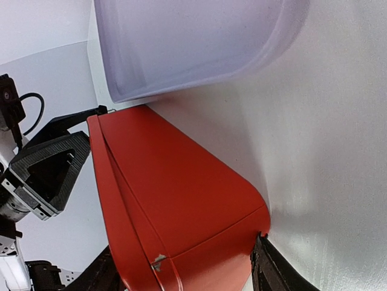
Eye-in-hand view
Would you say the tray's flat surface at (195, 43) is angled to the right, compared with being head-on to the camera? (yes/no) No.
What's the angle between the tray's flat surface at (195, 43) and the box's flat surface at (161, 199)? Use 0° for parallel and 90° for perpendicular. 88°.
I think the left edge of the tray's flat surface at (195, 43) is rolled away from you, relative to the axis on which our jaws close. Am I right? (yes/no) Yes.
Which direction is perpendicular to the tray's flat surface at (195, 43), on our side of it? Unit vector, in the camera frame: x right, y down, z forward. [-0.84, 0.26, -0.49]
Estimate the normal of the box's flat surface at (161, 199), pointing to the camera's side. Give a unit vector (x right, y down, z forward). [0.02, -0.84, -0.55]
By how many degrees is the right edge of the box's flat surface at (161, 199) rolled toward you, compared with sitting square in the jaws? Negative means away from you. -1
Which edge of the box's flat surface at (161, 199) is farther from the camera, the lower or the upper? Upper.
